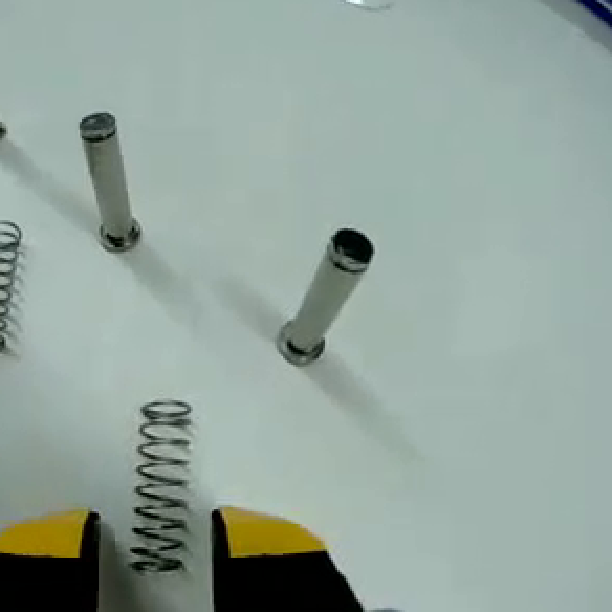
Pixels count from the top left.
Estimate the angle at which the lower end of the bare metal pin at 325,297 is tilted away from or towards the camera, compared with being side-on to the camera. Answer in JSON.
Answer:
{"direction": "away", "degrees": 57}
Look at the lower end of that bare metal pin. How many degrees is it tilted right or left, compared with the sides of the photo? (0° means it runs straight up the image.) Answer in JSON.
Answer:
{"direction": "left", "degrees": 29}
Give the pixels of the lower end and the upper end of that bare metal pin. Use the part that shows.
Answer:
288,361 and 359,232
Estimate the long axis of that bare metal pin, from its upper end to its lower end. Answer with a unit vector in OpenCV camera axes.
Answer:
(-0.25, 0.49, 0.83)
